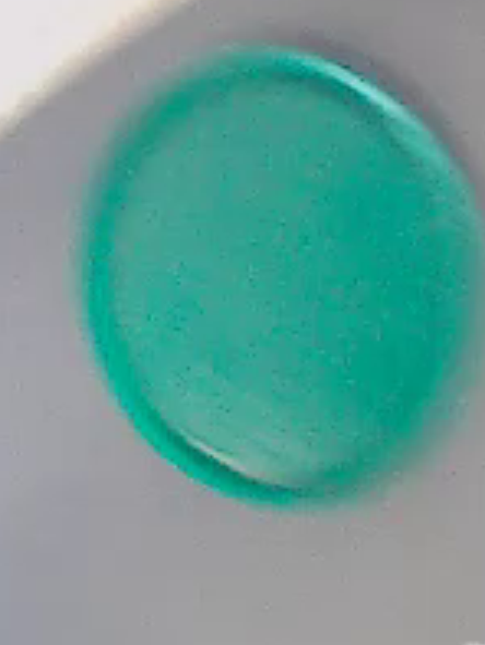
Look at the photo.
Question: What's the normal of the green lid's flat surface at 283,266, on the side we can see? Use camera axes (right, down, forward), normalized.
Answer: (-0.31, 0.01, -0.95)

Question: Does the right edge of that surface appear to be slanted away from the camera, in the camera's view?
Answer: no

